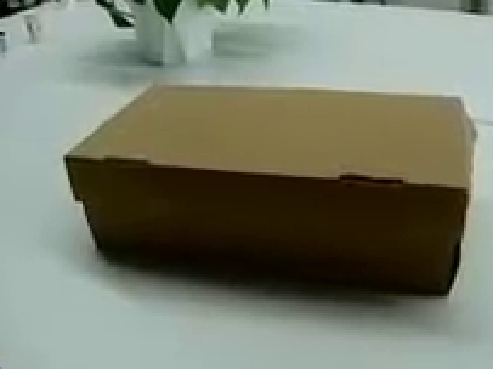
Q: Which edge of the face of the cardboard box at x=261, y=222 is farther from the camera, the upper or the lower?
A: The lower edge.
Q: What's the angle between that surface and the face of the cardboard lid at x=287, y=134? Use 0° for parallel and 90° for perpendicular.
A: 89 degrees.
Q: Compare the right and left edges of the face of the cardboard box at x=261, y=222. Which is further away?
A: The left edge.
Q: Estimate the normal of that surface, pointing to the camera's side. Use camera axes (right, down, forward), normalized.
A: x=-0.33, y=0.52, z=-0.78
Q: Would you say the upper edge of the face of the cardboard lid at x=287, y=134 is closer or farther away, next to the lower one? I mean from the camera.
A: Farther away.
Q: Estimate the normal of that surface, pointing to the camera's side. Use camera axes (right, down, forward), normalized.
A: x=-0.11, y=-0.85, z=-0.51
